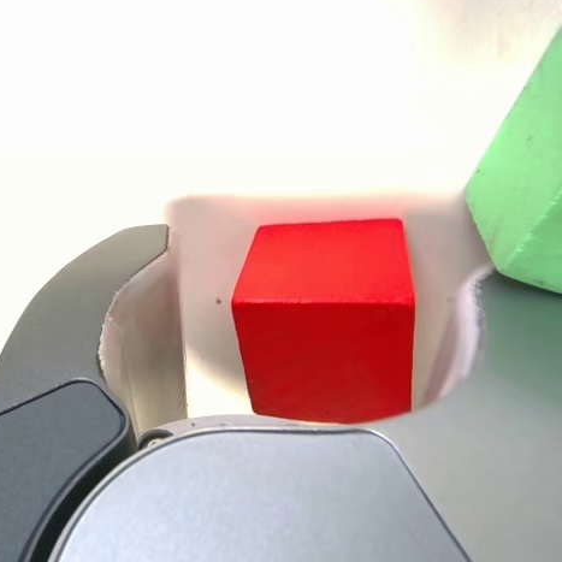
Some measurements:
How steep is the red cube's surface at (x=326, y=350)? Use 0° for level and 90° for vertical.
2°
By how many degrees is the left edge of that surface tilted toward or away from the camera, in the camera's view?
4° away from the camera
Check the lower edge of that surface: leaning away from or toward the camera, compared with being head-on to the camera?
away from the camera
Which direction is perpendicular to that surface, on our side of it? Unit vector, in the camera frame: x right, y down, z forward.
[-0.11, 0.57, -0.81]
